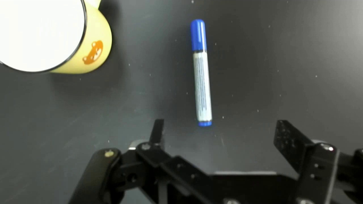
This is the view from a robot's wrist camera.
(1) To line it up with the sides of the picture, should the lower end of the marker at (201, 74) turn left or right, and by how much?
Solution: Turn it 5° left.
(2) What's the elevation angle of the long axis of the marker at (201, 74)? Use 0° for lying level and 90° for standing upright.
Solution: 0°.
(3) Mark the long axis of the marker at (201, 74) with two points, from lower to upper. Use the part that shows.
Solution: (205, 126) and (196, 19)
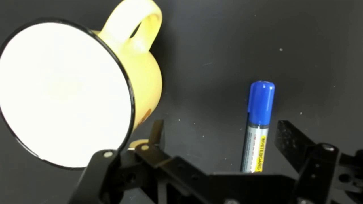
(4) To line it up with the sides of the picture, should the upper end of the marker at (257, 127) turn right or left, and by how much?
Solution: Turn it 9° left.
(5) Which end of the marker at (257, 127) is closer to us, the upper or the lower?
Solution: The upper end.
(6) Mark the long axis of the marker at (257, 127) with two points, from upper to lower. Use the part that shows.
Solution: (264, 81) and (249, 174)
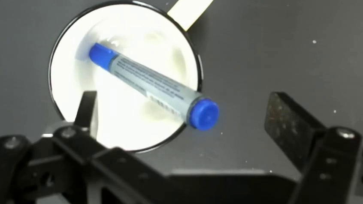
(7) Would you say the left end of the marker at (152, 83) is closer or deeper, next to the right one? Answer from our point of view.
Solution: Deeper.
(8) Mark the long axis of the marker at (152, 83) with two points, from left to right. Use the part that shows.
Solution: (91, 47) and (216, 121)
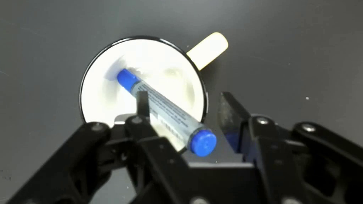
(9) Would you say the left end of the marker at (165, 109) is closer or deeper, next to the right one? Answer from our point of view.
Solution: Deeper.
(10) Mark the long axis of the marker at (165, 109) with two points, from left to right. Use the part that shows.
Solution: (121, 70) and (212, 151)
